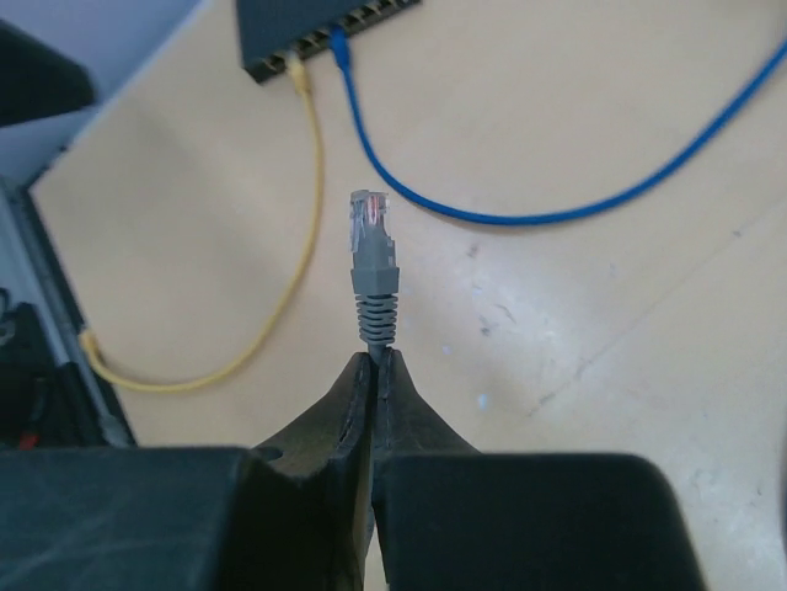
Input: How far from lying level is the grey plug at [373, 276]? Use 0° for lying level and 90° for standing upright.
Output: 21 deg
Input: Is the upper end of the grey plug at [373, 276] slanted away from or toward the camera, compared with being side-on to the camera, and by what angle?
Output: 2 deg toward
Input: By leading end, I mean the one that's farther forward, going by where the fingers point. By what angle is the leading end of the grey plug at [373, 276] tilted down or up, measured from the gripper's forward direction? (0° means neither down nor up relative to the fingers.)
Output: 45 deg up
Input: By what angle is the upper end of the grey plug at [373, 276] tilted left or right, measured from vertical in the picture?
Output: 5 deg left
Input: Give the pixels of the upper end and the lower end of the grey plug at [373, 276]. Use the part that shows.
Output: [365, 189] and [382, 362]
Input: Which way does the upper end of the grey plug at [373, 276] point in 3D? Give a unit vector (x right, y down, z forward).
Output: x=-0.09, y=-0.99, z=-0.07
